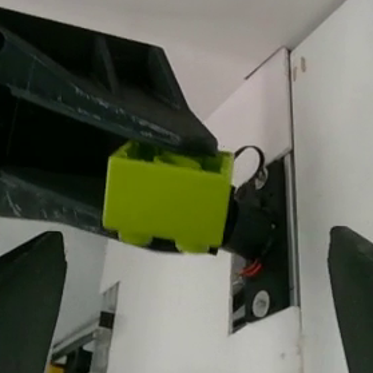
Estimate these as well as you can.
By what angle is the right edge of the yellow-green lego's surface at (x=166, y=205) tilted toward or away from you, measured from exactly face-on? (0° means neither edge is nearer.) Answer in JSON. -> {"direction": "toward", "degrees": 6}
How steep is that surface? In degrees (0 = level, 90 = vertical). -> 69°
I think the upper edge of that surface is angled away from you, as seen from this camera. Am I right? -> no
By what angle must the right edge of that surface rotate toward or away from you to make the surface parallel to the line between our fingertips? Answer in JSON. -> {"turn": "none", "degrees": 0}
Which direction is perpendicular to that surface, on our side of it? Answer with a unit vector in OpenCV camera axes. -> [-0.06, 0.22, -0.97]
